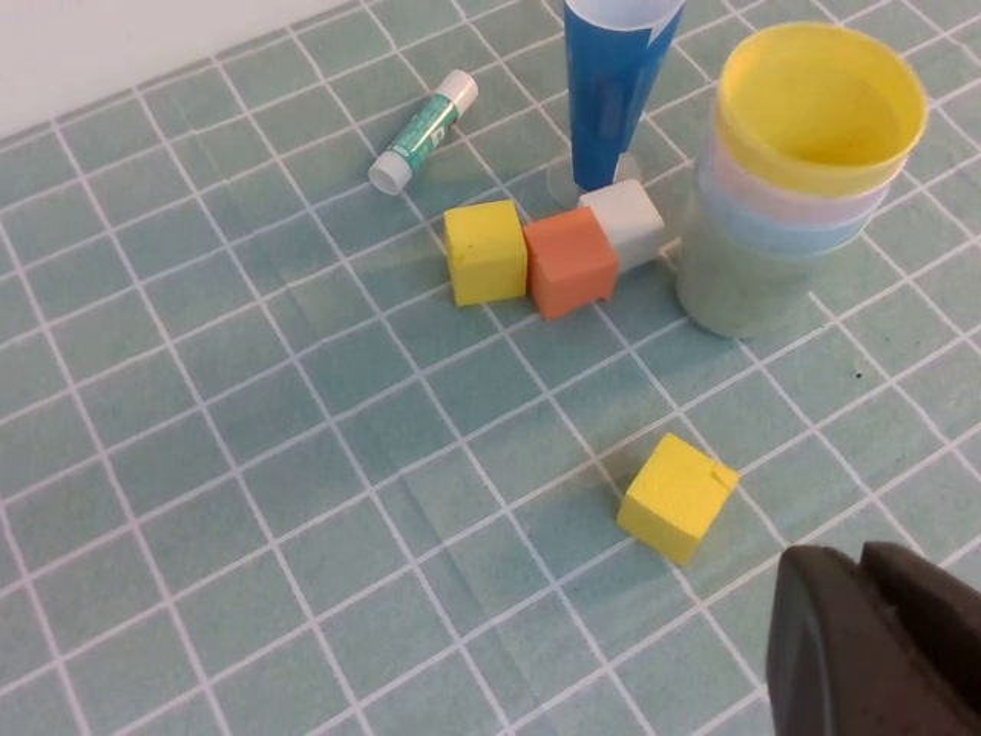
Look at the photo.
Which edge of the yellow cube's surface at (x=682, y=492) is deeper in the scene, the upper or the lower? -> the upper edge
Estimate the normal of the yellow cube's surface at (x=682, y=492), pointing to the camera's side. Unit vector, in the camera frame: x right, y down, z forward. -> (0.00, -0.49, -0.87)
